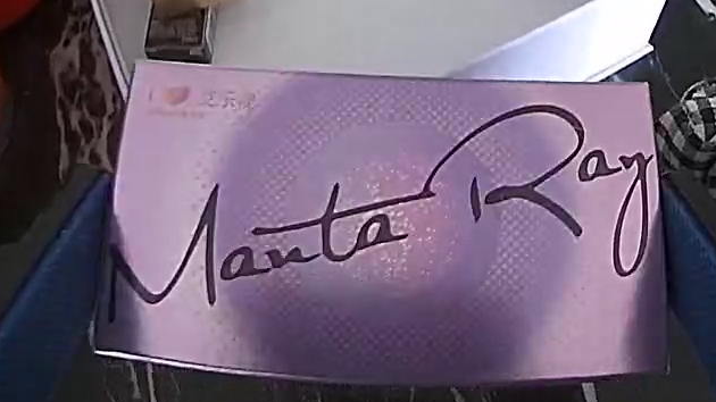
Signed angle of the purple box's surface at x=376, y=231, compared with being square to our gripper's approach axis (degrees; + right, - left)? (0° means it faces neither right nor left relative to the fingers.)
-1
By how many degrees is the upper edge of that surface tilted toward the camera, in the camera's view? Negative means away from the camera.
-9
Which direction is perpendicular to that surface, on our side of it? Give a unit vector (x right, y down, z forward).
x=-0.02, y=-0.20, z=-0.98
